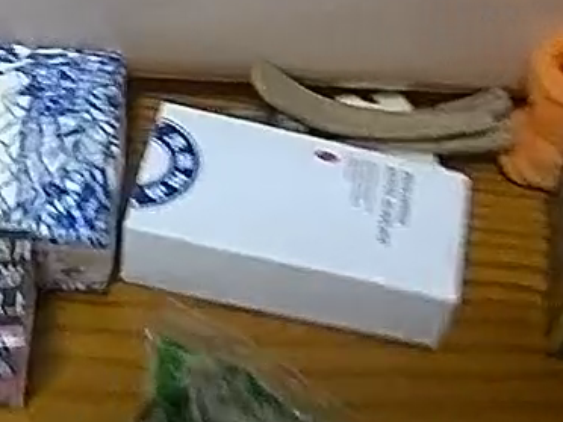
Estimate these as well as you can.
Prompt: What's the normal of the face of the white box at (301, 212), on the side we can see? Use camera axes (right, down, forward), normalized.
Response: (0.14, -0.61, -0.78)

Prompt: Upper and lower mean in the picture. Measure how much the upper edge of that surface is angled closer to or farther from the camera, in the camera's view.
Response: Farther from the camera by 38°

